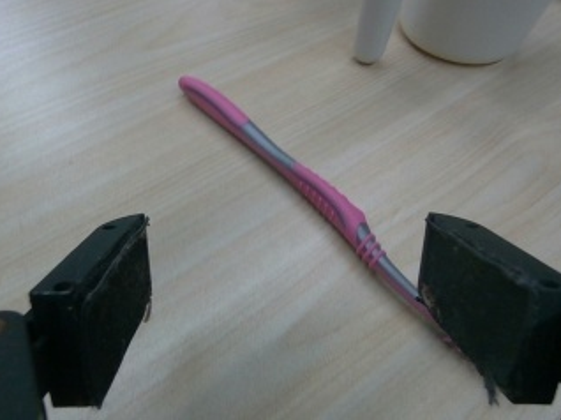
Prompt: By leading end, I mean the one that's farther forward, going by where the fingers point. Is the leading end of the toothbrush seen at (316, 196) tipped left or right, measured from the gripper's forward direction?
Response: left

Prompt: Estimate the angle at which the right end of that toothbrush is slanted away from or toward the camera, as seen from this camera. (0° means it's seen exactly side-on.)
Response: toward by 24 degrees

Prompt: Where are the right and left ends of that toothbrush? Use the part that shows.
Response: (455, 332) and (186, 71)

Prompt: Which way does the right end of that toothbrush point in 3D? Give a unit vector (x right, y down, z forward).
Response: x=0.64, y=0.67, z=-0.36

